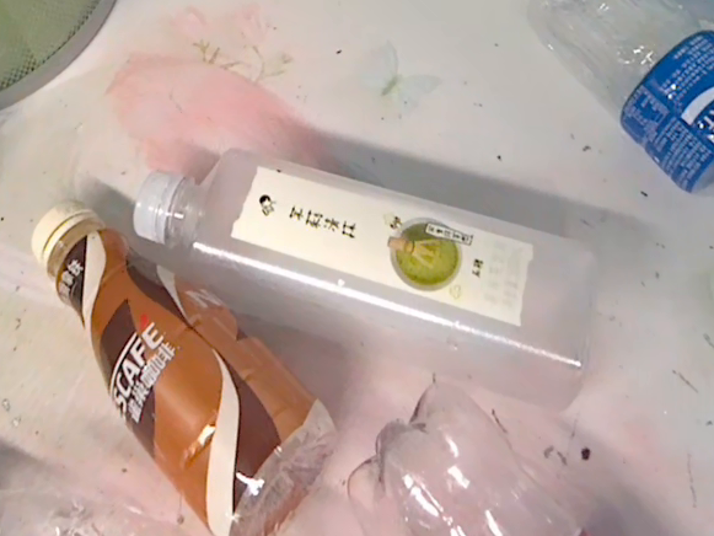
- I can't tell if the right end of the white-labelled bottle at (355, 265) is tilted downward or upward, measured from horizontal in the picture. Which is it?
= down
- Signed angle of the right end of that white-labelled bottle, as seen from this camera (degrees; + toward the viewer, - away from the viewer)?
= 6
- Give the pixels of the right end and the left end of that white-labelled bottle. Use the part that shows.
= (590, 338) and (137, 196)
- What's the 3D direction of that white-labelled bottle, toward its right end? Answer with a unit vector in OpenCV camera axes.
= x=0.96, y=0.26, z=-0.10
